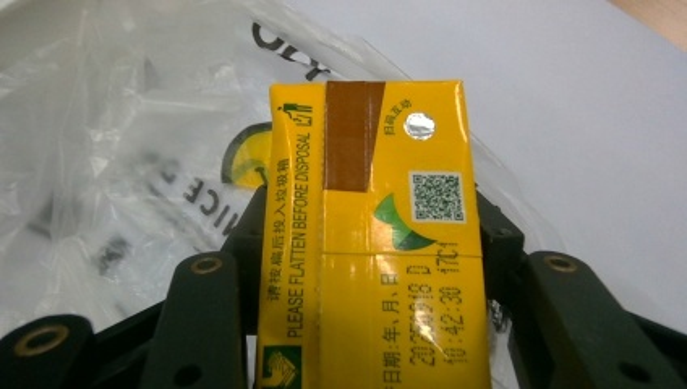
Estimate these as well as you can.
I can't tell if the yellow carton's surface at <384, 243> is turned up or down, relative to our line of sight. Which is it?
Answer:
up
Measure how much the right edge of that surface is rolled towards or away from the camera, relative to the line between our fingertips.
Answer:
2 degrees towards the camera
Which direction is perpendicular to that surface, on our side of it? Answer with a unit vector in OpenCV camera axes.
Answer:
x=-0.02, y=-0.29, z=-0.96
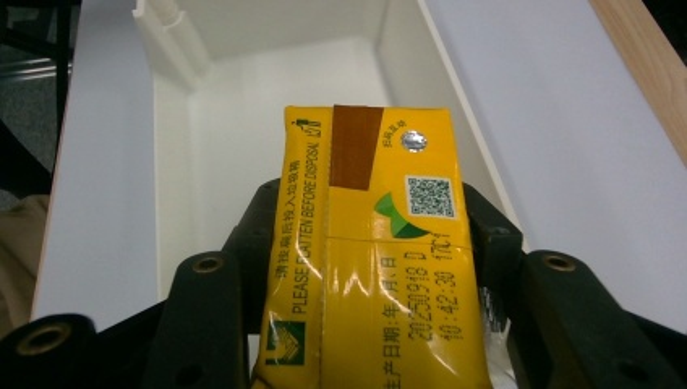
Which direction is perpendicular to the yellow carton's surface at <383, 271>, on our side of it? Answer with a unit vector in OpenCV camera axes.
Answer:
x=0.01, y=-0.43, z=-0.90
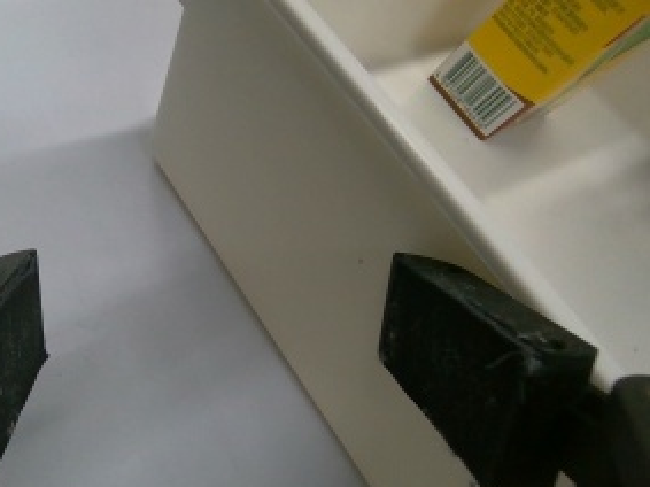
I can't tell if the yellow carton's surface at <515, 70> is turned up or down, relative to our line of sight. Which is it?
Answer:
down
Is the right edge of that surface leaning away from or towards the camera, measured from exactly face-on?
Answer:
towards the camera
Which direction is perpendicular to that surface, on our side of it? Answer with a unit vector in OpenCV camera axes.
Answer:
x=-0.53, y=0.37, z=-0.76
